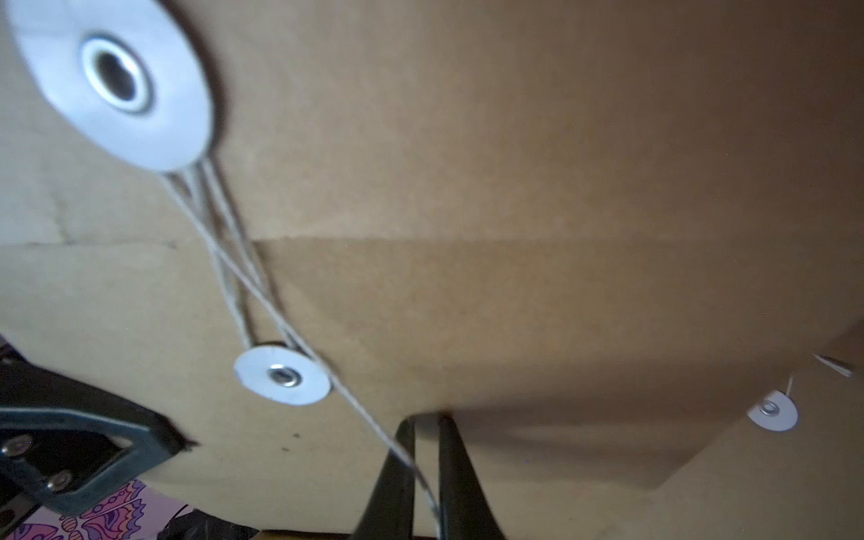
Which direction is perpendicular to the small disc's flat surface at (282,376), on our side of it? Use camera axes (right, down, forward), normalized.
[-0.05, 0.66, -0.75]

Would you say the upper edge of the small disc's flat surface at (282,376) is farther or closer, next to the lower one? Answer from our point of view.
closer

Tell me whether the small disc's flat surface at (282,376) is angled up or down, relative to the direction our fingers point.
down

